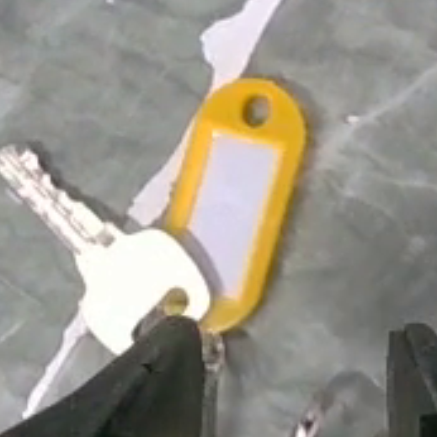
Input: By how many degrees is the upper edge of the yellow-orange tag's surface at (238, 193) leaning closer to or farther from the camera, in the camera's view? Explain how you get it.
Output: Normal (right, down, forward): [-0.35, -0.06, -0.94]
Result: Farther by 5°.
